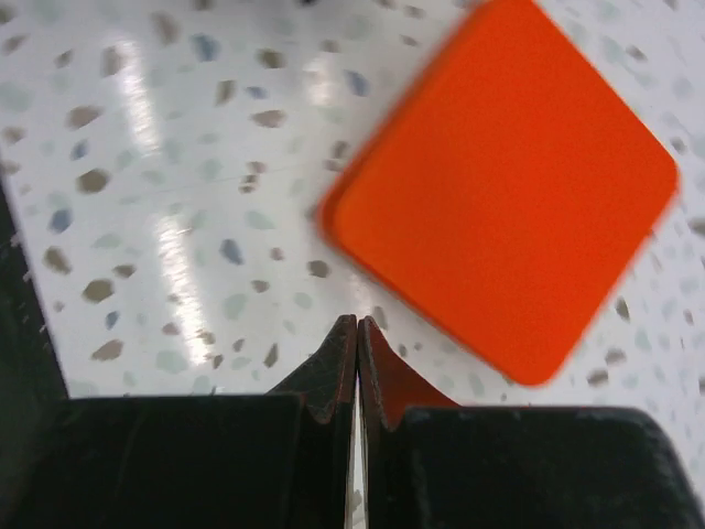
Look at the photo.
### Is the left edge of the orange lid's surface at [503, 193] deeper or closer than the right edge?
closer

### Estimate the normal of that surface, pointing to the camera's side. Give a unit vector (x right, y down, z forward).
[0.22, 0.07, -0.97]

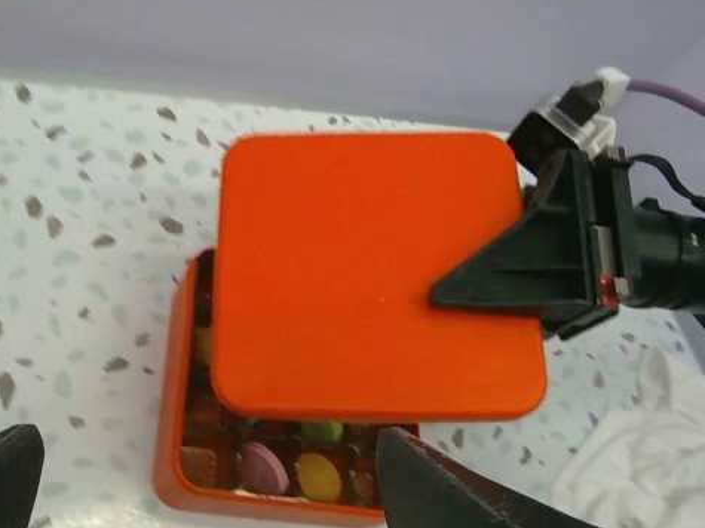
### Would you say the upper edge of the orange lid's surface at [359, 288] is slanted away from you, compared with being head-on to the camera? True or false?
true

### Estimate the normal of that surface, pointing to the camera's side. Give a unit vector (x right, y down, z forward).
[0.11, -0.40, -0.91]

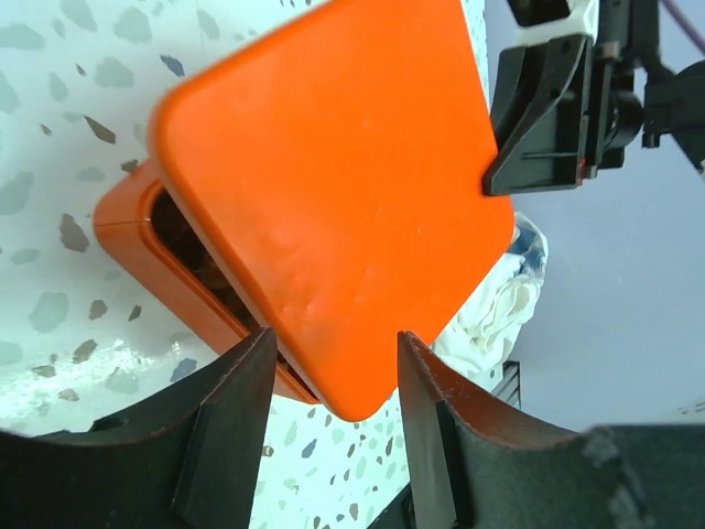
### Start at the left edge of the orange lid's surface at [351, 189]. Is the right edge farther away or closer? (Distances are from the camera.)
farther away

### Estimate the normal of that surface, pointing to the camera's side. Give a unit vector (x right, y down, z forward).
[0.67, 0.12, -0.74]

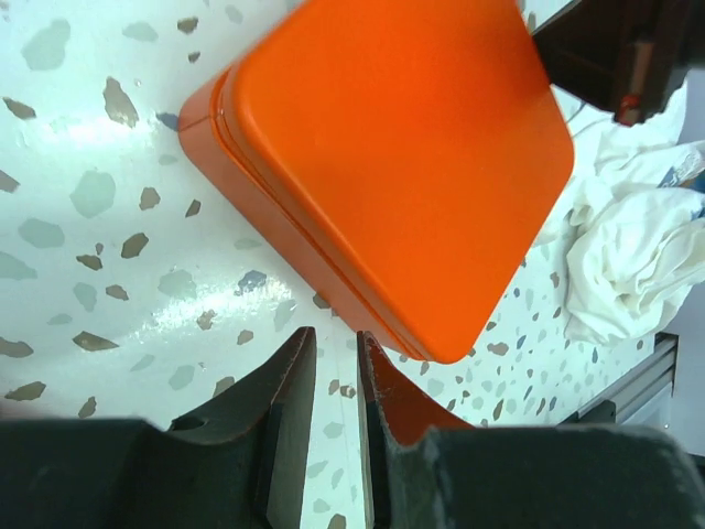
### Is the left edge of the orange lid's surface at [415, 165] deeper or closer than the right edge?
closer

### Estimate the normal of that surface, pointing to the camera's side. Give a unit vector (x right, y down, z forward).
[0.58, 0.07, -0.81]

